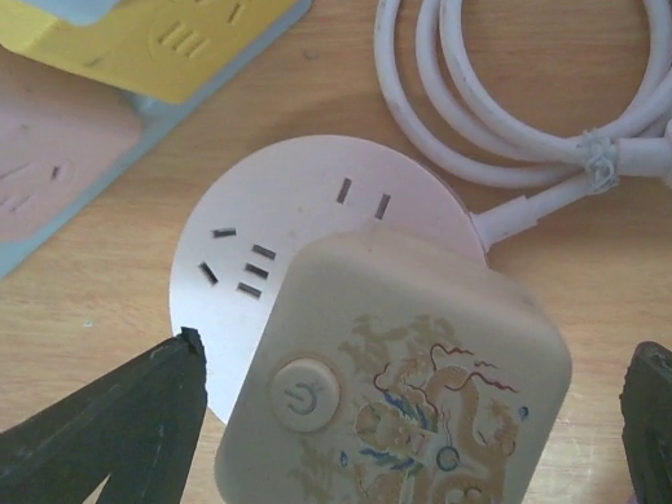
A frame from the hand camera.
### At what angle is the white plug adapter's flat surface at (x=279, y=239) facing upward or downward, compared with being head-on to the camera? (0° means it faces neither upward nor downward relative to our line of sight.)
down by 4 degrees

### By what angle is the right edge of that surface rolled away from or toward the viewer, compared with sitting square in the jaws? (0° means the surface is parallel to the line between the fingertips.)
toward by 6 degrees

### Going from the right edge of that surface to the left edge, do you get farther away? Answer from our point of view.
yes

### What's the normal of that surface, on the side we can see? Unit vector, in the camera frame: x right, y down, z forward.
(-0.26, 0.09, -0.96)

